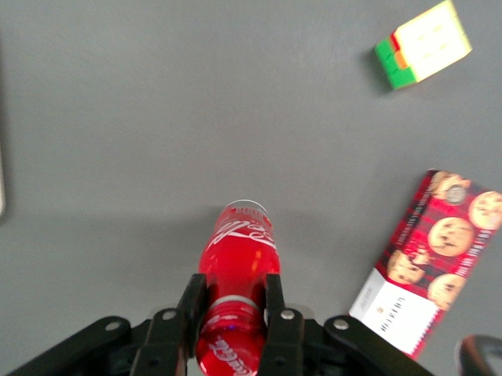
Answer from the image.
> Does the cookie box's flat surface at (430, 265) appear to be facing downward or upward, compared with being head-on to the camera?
Downward.
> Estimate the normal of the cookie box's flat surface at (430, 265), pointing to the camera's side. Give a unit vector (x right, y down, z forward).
[-0.03, 0.15, -0.99]
